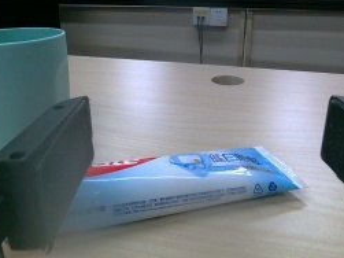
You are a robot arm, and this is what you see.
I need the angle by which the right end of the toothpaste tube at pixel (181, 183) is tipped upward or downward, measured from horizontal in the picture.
8 degrees up.
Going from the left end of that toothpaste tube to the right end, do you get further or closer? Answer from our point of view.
Further.
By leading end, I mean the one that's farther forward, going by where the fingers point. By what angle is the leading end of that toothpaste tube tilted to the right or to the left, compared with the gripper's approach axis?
71 degrees right.
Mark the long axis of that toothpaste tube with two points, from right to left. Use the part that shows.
(300, 165) and (59, 201)
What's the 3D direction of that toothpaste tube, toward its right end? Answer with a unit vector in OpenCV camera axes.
(0.95, -0.07, 0.30)
